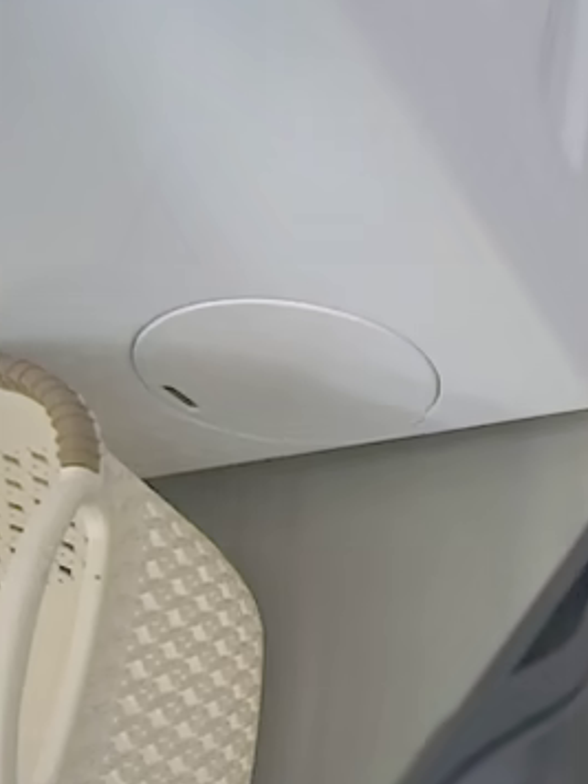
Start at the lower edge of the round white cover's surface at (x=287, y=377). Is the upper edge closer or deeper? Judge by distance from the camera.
closer
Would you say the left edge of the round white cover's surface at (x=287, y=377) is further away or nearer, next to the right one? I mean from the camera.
further away
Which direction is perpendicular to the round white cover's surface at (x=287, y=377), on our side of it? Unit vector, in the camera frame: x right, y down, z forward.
[-0.12, 0.87, -0.49]
